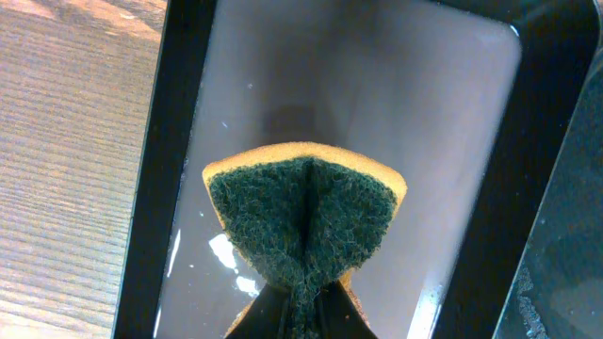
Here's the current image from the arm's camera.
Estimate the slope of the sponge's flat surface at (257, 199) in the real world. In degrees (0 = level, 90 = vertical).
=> 17°.
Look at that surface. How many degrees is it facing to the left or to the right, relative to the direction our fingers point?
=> 3° left.
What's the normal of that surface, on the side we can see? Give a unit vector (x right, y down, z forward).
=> [-0.05, -0.14, -0.99]
